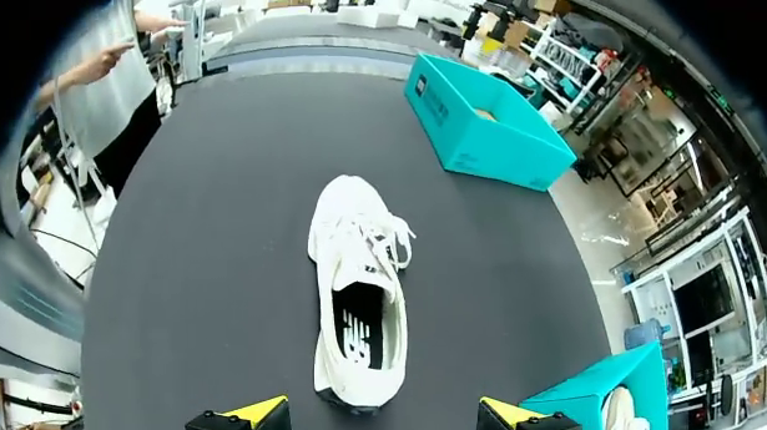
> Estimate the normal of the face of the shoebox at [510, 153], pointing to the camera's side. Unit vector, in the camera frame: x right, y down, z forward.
(0.16, 0.79, -0.59)
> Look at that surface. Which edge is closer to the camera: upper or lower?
the upper edge
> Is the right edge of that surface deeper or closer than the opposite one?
deeper
